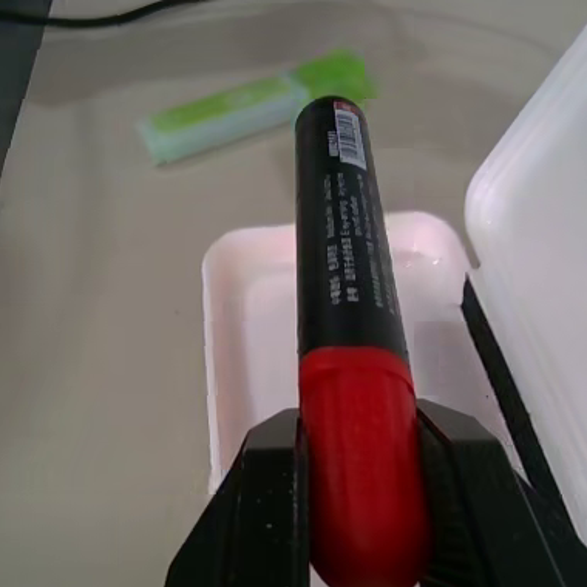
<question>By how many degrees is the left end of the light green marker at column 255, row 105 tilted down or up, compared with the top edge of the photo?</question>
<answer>21° down.</answer>
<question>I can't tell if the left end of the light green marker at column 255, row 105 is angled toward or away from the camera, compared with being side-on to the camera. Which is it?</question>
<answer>Toward the camera.</answer>
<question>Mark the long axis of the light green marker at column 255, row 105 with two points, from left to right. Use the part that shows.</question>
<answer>column 146, row 148 and column 366, row 62</answer>
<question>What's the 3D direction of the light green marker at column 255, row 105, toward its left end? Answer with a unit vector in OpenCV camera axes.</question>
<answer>x=-0.88, y=0.41, z=-0.23</answer>
